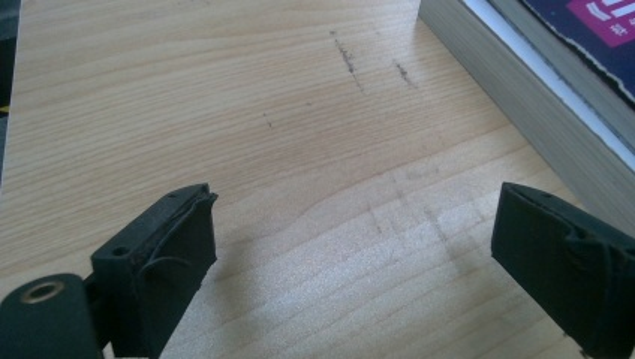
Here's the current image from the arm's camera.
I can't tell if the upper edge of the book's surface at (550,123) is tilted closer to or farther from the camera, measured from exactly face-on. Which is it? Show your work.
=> Normal (right, down, forward): (-0.93, 0.33, -0.17)
Result: Closer to the camera
